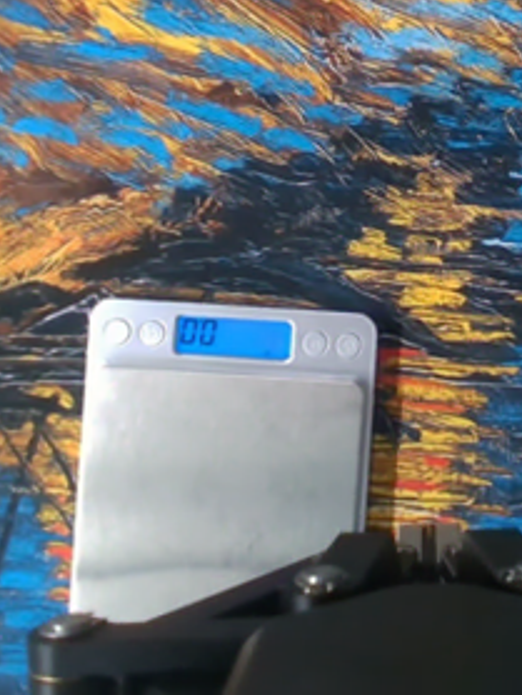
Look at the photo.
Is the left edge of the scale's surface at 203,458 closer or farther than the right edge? Farther
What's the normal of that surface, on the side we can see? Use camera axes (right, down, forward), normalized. x=-0.17, y=0.03, z=-0.98
